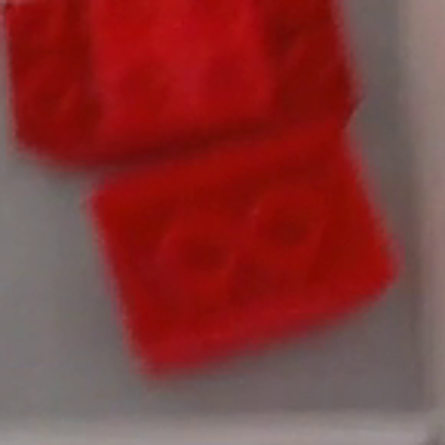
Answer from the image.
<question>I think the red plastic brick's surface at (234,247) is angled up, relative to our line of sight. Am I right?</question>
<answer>Yes.</answer>
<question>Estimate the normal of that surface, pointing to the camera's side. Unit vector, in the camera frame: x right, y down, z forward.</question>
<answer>(0.02, -0.32, -0.95)</answer>
